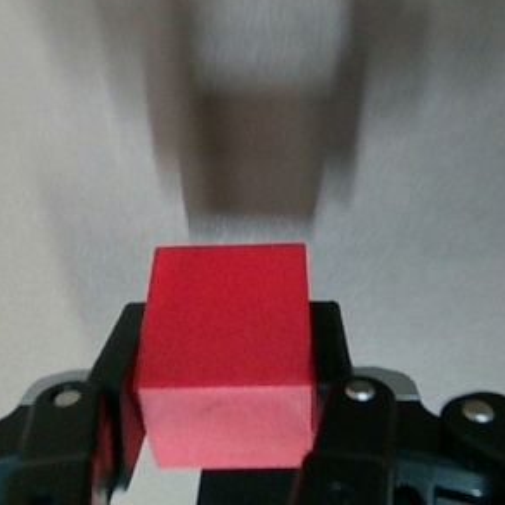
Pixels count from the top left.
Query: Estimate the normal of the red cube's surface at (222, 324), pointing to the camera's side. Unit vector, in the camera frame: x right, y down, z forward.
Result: (-0.05, -0.61, -0.79)
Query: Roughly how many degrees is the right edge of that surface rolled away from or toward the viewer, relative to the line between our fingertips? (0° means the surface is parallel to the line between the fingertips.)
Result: Toward the viewer by 1°
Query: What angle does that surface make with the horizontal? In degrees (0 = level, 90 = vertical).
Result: 83°
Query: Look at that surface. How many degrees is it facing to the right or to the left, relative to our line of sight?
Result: To the left by 6°
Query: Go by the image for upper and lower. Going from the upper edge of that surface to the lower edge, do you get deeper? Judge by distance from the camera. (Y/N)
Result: N
